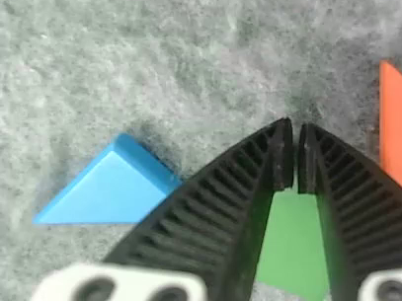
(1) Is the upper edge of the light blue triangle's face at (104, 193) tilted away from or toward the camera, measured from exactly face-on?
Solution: toward
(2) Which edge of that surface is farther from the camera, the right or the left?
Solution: left
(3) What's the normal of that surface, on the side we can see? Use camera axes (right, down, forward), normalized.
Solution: x=-0.24, y=0.45, z=-0.86
